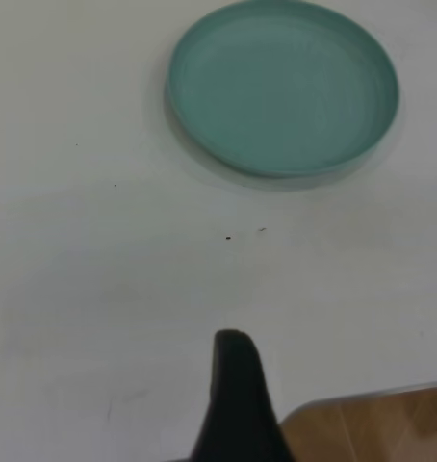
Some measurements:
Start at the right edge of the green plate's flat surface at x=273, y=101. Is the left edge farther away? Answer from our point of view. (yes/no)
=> no
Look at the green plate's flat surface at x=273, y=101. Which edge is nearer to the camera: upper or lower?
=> the lower edge
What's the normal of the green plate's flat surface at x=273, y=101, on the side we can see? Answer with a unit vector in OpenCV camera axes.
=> (0.10, -0.43, -0.90)
